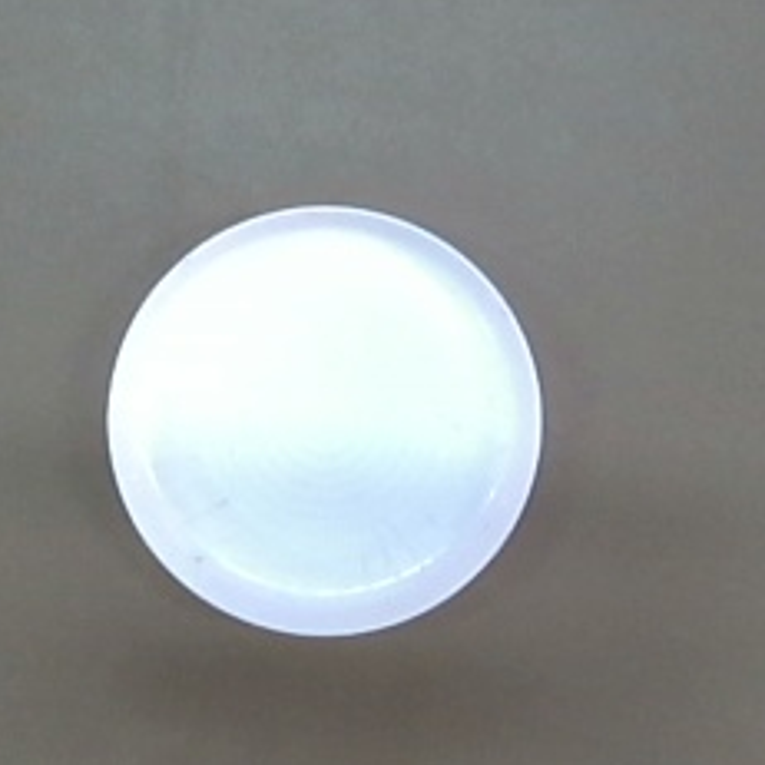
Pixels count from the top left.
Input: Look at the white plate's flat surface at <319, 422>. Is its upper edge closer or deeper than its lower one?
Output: closer
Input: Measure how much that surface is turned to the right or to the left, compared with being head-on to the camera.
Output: 0°
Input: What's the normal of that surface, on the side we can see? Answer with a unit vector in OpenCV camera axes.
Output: x=0.05, y=0.13, z=-0.99
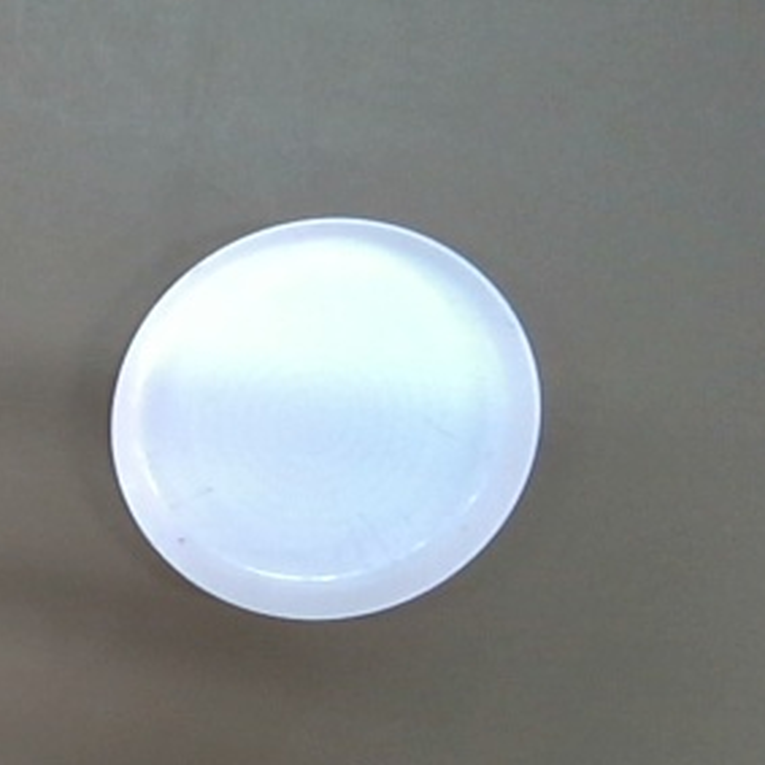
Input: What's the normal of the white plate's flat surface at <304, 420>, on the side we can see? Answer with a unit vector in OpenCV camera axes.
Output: x=0.15, y=0.17, z=-0.97
